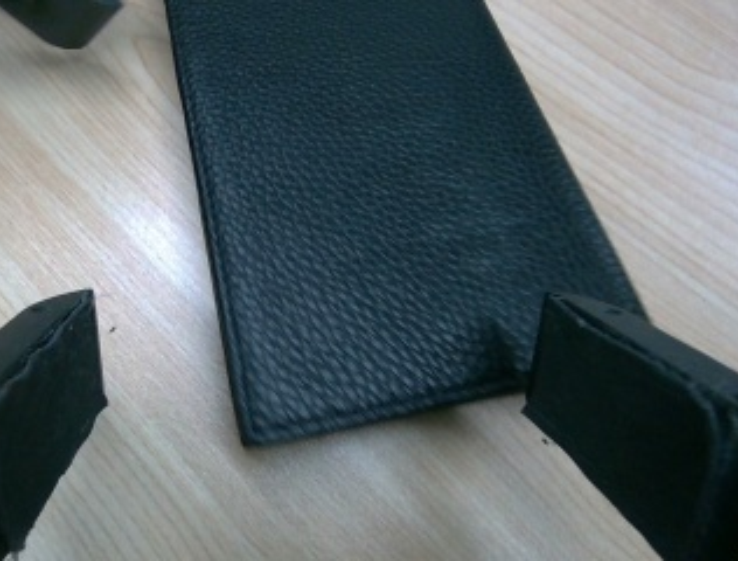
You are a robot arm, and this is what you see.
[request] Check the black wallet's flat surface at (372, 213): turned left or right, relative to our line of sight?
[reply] right
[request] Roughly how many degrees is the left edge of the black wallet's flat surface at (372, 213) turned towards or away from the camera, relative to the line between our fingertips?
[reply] towards the camera by 3 degrees
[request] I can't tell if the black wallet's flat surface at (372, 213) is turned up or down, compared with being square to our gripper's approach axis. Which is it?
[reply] up
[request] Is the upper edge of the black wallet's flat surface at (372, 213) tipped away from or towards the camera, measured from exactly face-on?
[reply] away from the camera
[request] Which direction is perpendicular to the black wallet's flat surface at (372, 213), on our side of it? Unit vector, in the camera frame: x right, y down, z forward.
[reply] [0.23, -0.38, -0.90]
